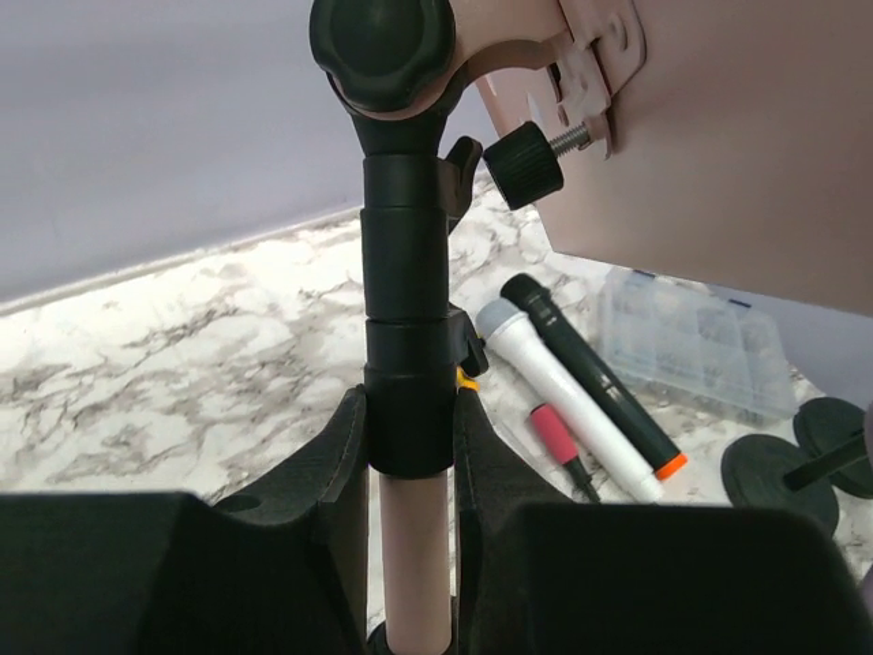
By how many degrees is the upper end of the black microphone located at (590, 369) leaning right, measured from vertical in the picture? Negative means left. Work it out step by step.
Ends: upper (513, 277); lower (675, 471)
Result: -40

